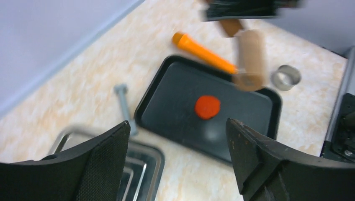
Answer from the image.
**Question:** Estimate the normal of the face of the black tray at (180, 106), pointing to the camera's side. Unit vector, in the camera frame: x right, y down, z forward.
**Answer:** [0.04, -0.44, -0.90]

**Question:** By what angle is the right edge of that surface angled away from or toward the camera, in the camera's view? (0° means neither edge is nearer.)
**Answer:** away from the camera by 3 degrees

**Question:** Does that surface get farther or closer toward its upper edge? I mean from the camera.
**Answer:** farther

